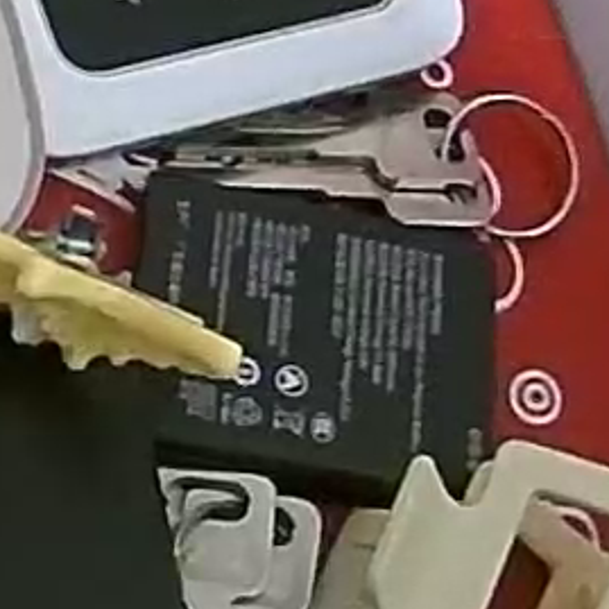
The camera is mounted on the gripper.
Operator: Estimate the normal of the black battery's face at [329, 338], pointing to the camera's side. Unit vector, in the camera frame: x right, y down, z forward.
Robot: [0.35, -0.40, -0.85]
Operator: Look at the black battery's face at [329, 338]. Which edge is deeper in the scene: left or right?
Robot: right
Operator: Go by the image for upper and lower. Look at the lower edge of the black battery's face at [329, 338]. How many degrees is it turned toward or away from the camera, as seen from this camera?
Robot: 24 degrees toward
